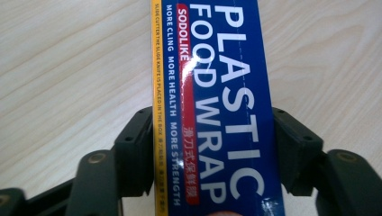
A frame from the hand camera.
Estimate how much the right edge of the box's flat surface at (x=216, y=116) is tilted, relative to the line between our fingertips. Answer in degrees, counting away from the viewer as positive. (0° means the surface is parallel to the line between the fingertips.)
5
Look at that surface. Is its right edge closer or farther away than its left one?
farther away
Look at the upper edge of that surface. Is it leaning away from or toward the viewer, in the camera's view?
away
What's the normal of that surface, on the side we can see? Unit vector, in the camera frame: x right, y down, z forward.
x=0.09, y=-0.19, z=-0.98
